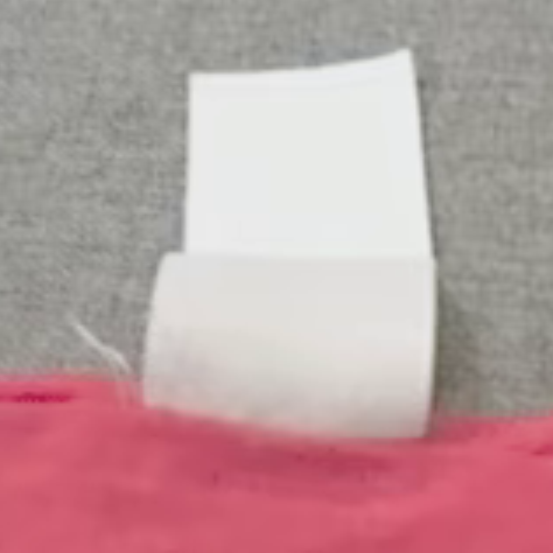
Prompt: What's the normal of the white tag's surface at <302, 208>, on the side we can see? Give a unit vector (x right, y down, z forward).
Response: [-0.13, -0.72, -0.68]

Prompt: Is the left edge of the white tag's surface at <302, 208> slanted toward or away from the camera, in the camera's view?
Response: Away.

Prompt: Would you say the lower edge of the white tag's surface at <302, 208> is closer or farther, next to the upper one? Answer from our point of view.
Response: Closer.

